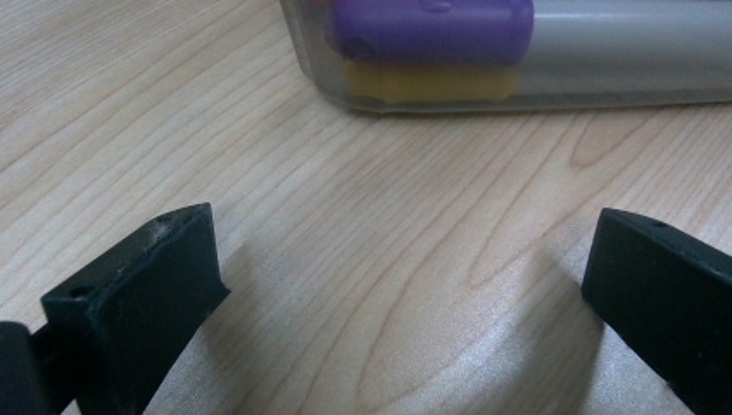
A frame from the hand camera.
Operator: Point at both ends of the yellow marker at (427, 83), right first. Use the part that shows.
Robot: (516, 83) and (344, 83)
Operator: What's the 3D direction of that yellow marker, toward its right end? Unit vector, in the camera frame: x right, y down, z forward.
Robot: (1.00, 0.00, -0.01)
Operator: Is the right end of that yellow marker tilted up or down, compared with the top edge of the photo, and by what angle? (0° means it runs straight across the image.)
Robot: 0 degrees
